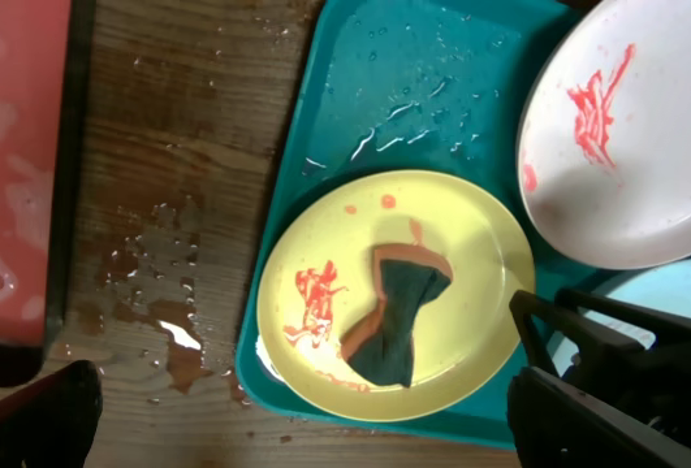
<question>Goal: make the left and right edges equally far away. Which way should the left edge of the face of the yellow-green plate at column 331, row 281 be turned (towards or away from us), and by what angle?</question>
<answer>turn it 8 deg away from us</answer>
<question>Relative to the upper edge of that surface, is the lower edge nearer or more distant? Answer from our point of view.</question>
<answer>more distant</answer>
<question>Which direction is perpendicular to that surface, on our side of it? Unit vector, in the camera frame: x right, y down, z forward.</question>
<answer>[0.16, 0.32, -0.94]</answer>
